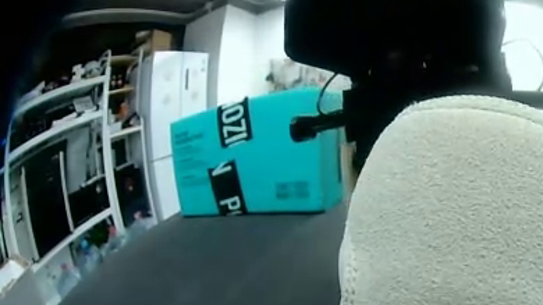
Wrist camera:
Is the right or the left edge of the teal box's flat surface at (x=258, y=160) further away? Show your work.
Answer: Normal (right, down, forward): (-0.52, 0.15, -0.84)
Result: left
